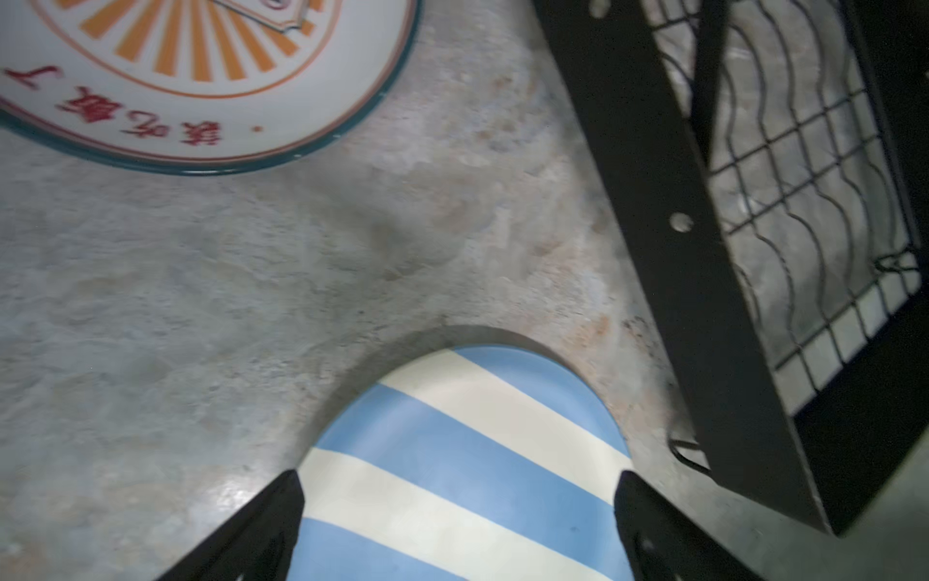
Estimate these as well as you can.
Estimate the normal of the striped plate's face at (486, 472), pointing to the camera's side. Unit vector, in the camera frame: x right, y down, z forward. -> x=0.28, y=0.04, z=-0.96
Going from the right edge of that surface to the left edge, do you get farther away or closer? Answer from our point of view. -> closer
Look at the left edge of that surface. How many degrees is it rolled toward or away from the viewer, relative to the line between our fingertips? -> 15° toward
